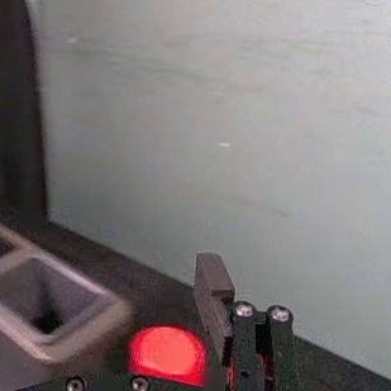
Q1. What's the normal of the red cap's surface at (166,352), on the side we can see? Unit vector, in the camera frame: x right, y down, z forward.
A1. (0.11, -0.85, -0.52)

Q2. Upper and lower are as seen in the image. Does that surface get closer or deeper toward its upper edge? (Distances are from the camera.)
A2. deeper

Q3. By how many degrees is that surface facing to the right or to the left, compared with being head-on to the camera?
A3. 8 degrees right

